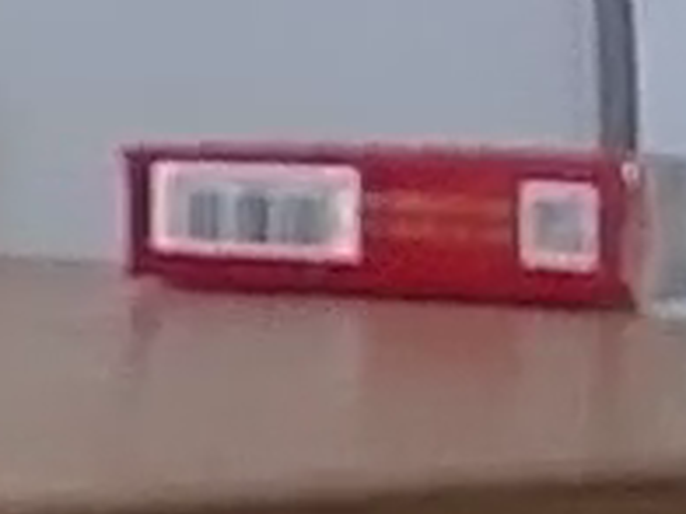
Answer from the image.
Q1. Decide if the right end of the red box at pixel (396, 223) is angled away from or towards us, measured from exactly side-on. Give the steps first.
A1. Ends: right (663, 233); left (127, 217)
Axis, left to right (right, down, forward): [0.94, 0.01, -0.34]
Result: towards

